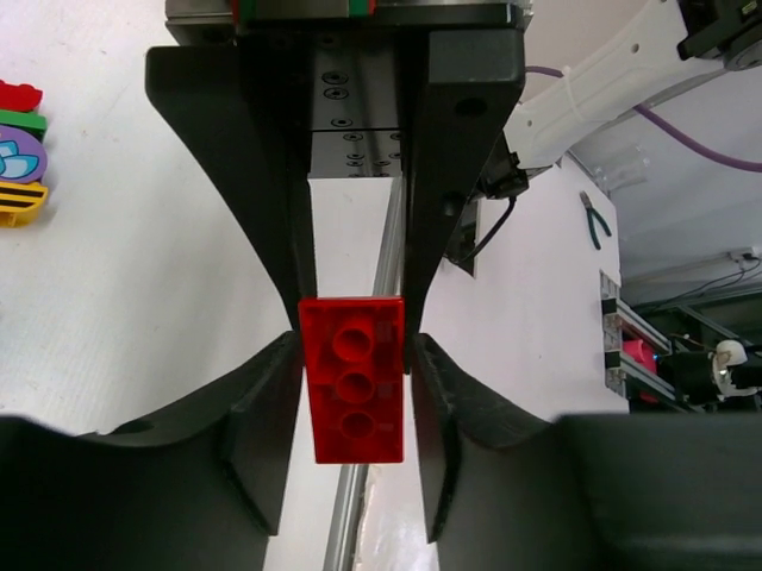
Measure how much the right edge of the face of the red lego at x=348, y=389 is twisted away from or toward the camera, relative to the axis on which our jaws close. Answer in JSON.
{"direction": "away", "degrees": 1}
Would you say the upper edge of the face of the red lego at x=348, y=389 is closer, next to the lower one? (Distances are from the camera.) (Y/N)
Y
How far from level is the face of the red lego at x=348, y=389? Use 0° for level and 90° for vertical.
52°
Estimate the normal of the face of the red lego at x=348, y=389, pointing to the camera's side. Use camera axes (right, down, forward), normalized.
x=0.03, y=0.34, z=-0.94
